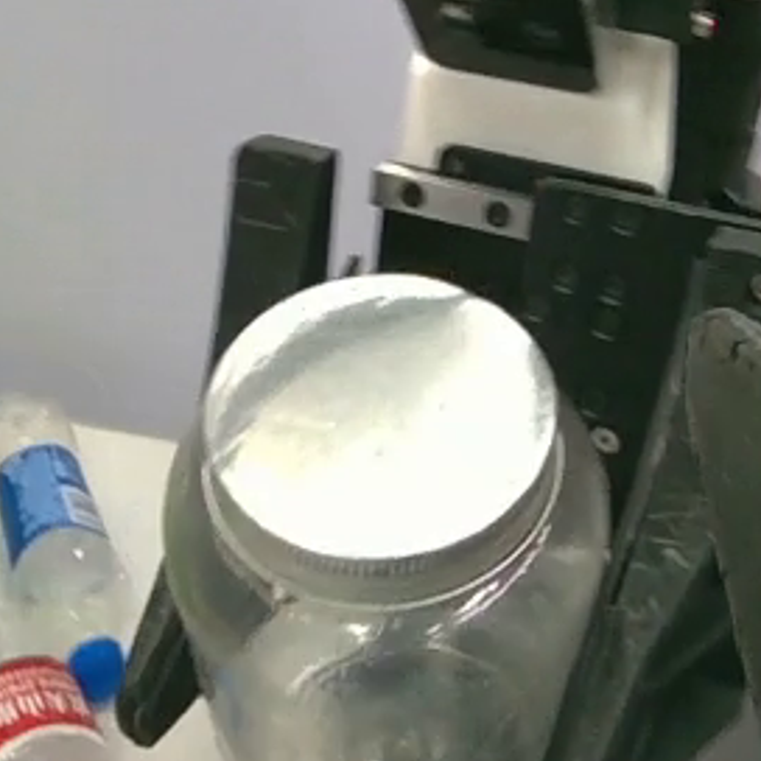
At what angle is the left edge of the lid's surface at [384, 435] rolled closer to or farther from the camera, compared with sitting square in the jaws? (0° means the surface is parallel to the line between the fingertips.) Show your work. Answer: Normal (right, down, forward): x=-0.04, y=-0.63, z=-0.78
Line between the fingertips: x=1.00, y=0.01, z=0.00
Result: Farther by 3 degrees
